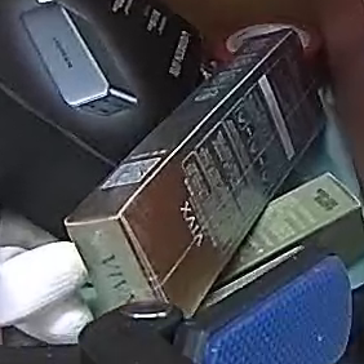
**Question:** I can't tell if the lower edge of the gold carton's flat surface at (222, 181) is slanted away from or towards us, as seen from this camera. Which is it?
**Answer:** towards us

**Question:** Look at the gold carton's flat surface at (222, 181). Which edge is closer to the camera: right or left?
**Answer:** the left edge

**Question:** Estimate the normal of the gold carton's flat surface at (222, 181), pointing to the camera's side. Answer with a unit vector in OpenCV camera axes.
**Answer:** x=0.80, y=-0.19, z=-0.57

